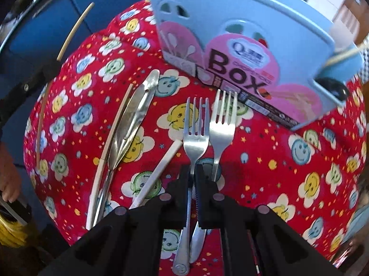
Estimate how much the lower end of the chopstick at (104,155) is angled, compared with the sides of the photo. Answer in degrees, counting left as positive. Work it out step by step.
Ends: lower (89,230); upper (133,84)
Result: 17
